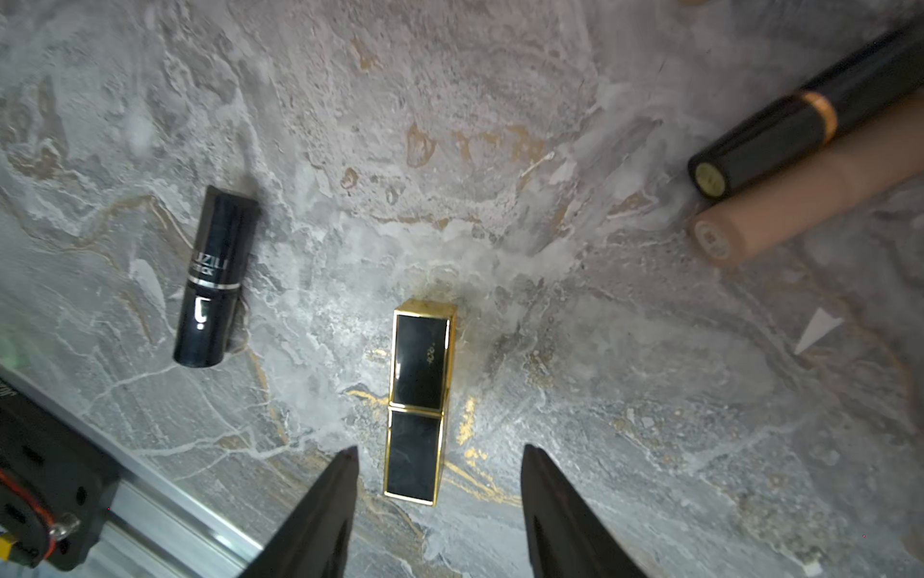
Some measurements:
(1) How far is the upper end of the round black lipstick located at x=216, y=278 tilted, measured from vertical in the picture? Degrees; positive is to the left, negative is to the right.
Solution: -10
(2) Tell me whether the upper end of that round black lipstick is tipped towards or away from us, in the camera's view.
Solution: towards us
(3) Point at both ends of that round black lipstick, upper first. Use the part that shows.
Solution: x=232, y=191 and x=201, y=368
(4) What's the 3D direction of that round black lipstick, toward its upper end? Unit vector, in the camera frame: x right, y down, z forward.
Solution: x=0.31, y=-0.93, z=-0.17
